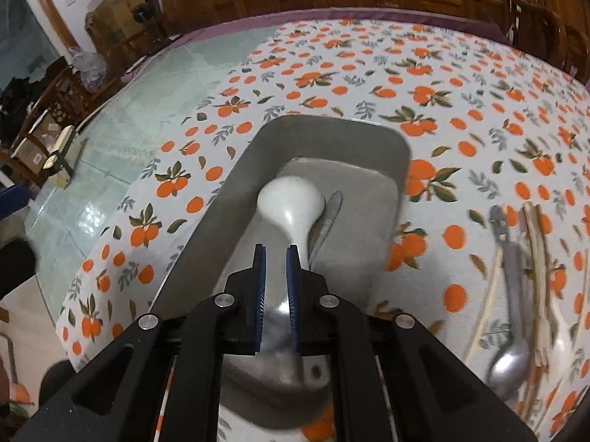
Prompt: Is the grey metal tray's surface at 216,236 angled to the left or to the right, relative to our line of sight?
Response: to the right

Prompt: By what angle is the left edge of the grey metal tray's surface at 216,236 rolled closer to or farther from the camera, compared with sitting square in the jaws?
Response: closer to the camera by 58°

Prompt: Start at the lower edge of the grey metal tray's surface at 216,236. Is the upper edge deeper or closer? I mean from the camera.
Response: closer

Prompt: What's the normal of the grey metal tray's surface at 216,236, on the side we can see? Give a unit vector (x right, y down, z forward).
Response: x=0.89, y=0.25, z=-0.39

